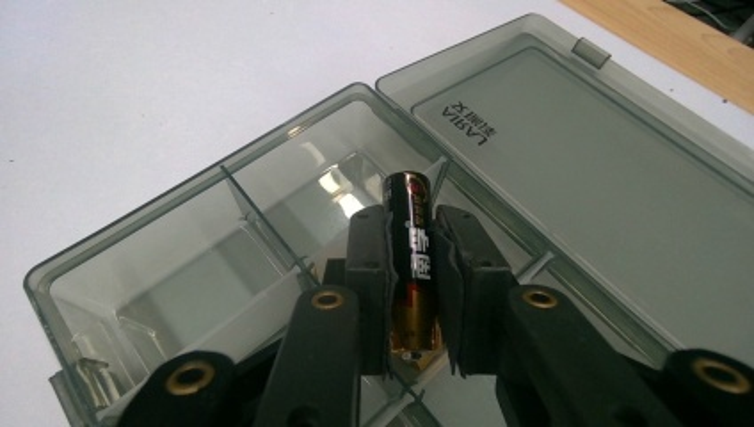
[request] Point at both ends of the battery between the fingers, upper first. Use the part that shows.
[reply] (408,171) and (418,358)
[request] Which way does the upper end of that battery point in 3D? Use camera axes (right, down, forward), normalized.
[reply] x=0.00, y=-0.86, z=0.51
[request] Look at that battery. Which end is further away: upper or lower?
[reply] upper
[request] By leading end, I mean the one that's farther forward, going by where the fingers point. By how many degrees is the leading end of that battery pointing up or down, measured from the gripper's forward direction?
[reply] 42° up
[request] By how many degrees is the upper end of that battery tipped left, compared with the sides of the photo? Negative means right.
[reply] 3
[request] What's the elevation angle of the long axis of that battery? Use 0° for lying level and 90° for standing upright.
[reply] 2°
